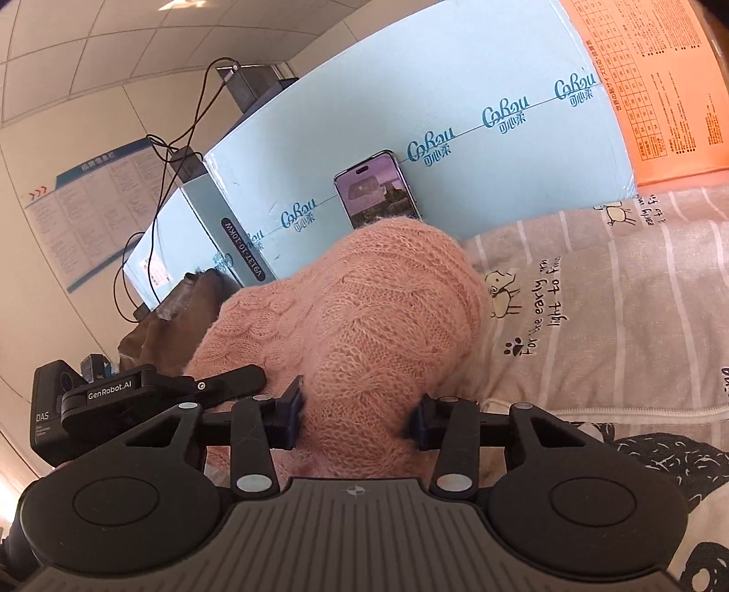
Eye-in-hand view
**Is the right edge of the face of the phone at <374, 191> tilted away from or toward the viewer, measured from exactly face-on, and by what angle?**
24 degrees toward the viewer.

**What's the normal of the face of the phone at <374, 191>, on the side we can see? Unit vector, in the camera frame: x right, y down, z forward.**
x=-0.43, y=0.28, z=-0.86

